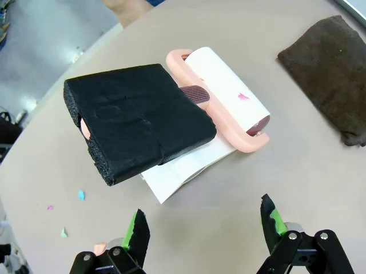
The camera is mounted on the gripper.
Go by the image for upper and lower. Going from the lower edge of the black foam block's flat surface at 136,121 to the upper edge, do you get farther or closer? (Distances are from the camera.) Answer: farther
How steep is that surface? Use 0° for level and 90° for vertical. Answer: 41°
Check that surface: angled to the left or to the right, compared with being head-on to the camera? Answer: to the right
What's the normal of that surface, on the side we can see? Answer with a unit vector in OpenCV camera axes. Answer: x=0.39, y=-0.54, z=-0.75
